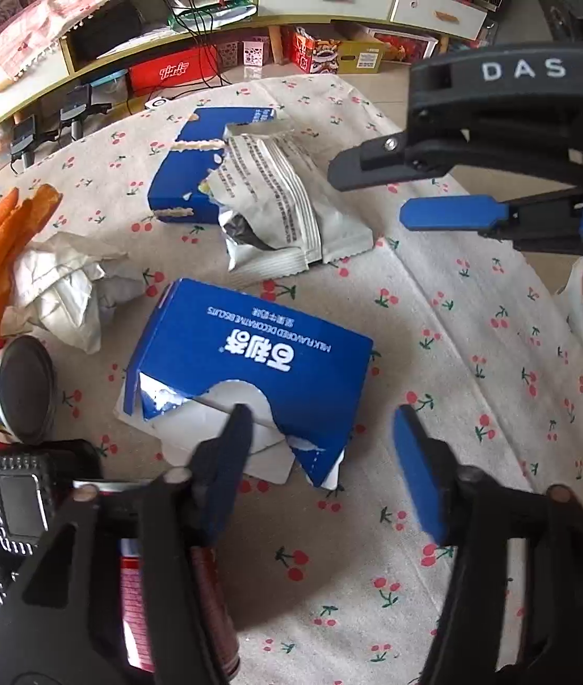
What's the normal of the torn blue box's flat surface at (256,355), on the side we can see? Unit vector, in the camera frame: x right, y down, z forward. (0.08, -0.26, -0.96)
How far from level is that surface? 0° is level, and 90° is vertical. 3 deg.
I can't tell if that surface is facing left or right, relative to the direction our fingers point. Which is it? Right.
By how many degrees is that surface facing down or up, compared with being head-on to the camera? Up by 13 deg.
